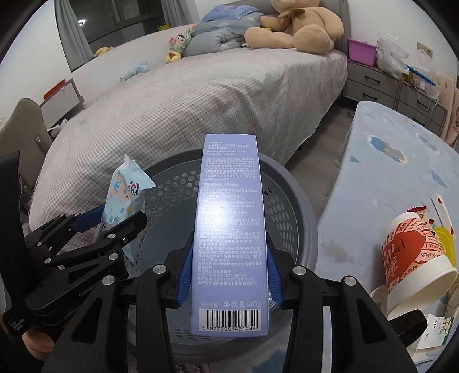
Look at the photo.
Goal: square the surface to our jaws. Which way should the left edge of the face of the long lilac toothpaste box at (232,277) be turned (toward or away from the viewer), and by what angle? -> turn it 1 deg away from the viewer
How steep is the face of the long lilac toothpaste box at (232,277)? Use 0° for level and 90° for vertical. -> 11 deg
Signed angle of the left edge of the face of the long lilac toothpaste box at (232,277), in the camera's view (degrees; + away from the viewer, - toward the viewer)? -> -2
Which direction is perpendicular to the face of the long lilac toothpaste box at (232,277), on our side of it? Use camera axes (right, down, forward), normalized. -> (0.01, -0.57, -0.82)
